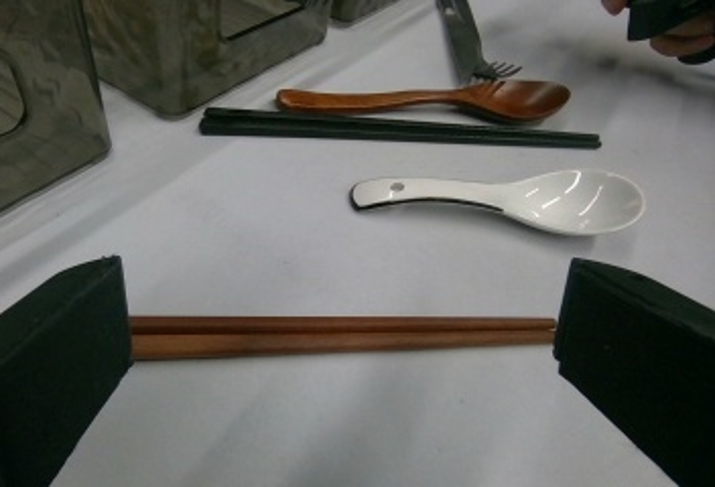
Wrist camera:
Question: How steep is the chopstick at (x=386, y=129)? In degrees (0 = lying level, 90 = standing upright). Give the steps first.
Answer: Ends: right (x=601, y=141); left (x=200, y=120)
Axis, left to right (right, down, forward): [0.95, 0.00, 0.31]
Up: [0.24, -0.64, -0.73]
Result: 0 deg

